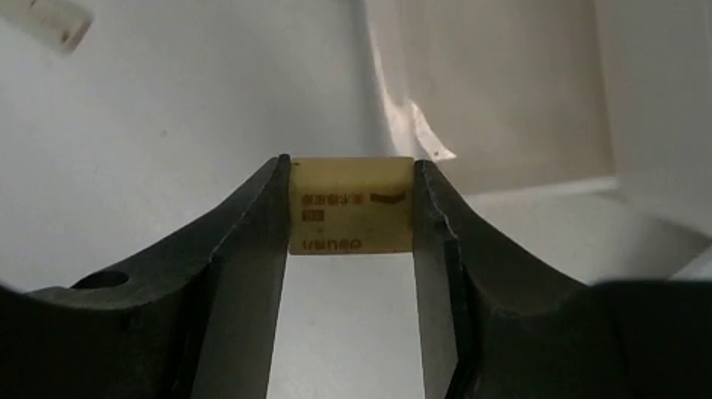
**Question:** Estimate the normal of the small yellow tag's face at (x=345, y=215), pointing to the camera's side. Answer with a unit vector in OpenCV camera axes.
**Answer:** (0.01, 0.49, -0.87)

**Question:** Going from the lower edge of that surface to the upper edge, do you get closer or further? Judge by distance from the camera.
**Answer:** closer

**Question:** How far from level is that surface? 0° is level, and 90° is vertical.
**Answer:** 21 deg

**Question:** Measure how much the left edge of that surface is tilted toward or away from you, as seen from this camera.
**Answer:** 0 deg

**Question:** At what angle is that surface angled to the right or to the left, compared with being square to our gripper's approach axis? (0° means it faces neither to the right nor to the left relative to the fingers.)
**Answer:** right by 3 deg

